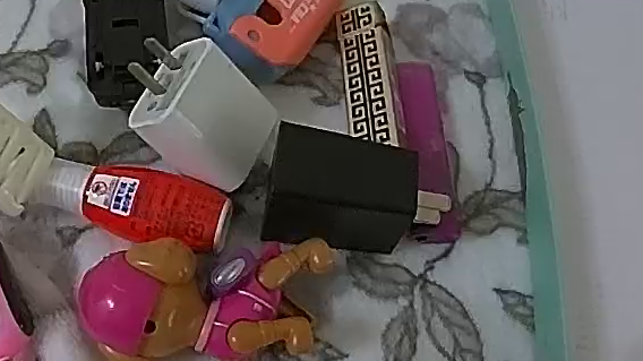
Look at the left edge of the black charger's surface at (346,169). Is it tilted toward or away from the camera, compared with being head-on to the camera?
Toward.
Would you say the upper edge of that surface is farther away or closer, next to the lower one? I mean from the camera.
Farther away.
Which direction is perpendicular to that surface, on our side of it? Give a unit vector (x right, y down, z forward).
[0.22, -0.42, -0.88]
